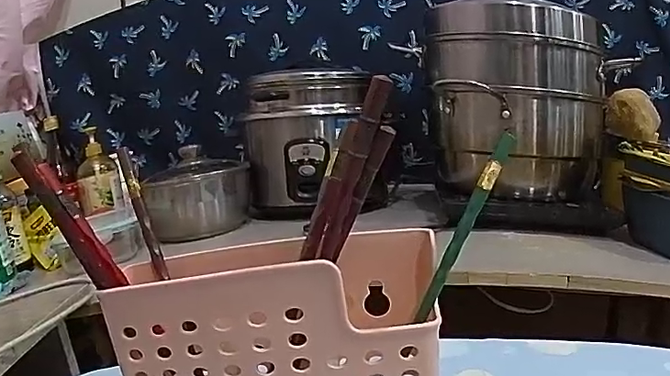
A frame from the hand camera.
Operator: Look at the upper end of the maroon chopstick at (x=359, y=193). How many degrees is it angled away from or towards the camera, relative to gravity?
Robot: 9° towards the camera.
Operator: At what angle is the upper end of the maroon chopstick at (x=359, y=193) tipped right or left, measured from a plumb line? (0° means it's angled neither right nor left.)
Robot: 28° right.
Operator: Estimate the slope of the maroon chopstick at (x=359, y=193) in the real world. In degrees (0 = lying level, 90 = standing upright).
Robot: 61°.
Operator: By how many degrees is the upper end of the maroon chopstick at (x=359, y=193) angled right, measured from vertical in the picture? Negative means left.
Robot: 26
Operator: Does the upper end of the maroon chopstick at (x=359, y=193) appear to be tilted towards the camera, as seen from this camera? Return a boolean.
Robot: True
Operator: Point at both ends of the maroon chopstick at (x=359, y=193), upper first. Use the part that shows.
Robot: (x=392, y=128) and (x=327, y=259)
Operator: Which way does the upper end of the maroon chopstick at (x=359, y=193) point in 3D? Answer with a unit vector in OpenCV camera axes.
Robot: [0.38, -0.88, -0.27]
